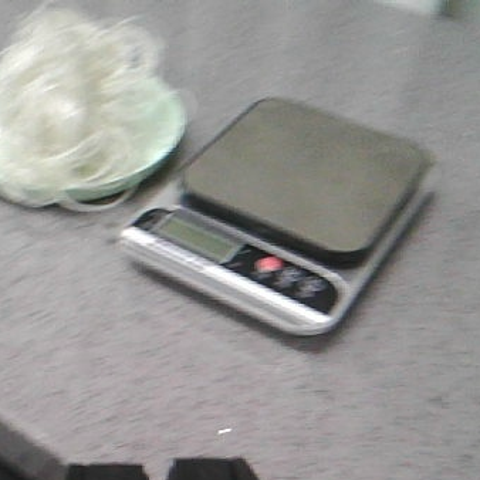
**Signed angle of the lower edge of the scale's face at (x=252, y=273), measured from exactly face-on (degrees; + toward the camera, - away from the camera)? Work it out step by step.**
Normal (right, down, forward): [0.08, -0.70, -0.71]
Result: 42

